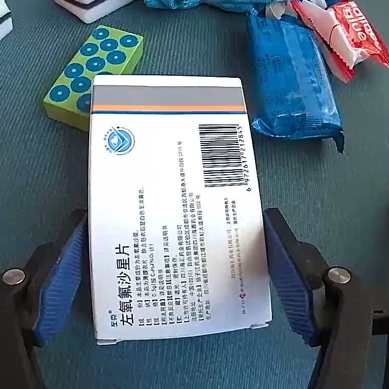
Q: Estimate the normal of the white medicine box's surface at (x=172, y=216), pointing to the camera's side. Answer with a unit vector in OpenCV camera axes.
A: (0.17, -0.21, -0.96)
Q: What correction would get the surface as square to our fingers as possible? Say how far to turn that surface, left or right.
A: Turn it 8 degrees left
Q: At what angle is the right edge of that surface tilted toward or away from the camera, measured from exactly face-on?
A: 6 degrees away from the camera
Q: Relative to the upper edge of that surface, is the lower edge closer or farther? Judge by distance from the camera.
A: Closer
